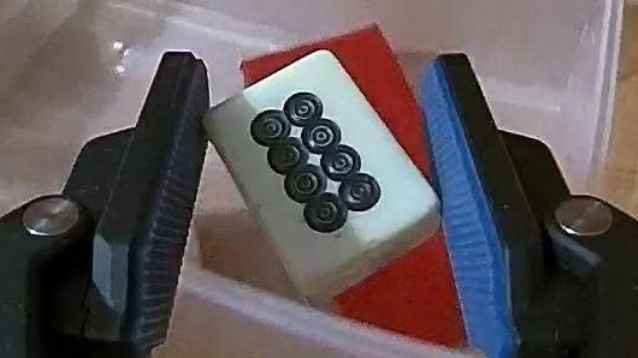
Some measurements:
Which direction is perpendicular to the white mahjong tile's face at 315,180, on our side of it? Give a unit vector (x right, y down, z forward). x=-0.03, y=-0.31, z=-0.95
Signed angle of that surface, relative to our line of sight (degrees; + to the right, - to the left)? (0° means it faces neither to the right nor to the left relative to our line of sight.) -2
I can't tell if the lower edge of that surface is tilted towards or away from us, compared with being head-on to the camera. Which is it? towards us
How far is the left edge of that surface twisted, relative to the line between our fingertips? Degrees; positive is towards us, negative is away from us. -3
